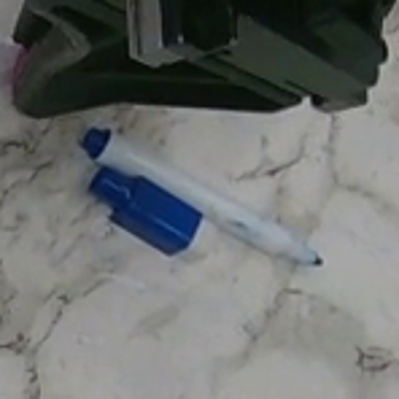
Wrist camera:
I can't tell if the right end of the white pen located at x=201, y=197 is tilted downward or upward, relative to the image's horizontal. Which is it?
down
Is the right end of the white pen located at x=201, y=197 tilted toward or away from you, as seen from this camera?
away
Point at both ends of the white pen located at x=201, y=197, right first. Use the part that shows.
x=320, y=265 and x=87, y=132
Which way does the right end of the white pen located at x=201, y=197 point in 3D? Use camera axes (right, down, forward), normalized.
x=0.76, y=0.46, z=0.46
